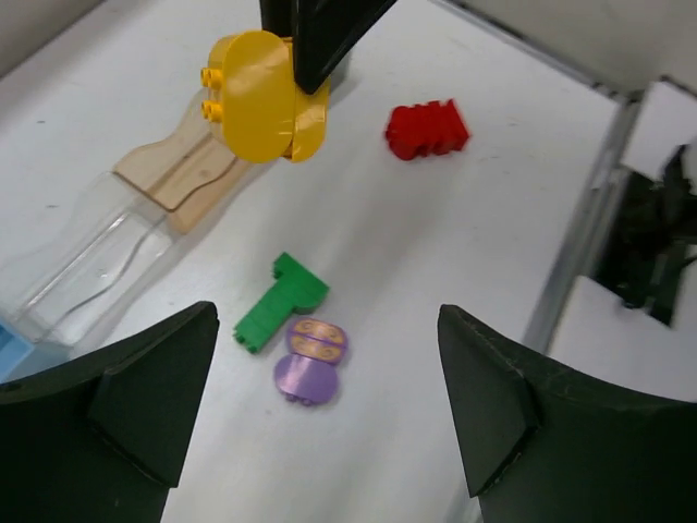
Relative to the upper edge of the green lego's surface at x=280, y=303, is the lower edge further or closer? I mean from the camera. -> closer
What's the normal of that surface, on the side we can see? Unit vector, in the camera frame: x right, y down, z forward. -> (0.16, -0.35, -0.92)
